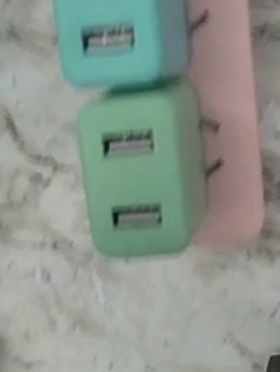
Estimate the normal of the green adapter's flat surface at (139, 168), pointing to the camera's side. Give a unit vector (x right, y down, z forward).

[-0.20, 0.20, -0.96]

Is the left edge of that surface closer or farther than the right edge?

farther

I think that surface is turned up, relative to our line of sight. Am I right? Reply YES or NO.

NO

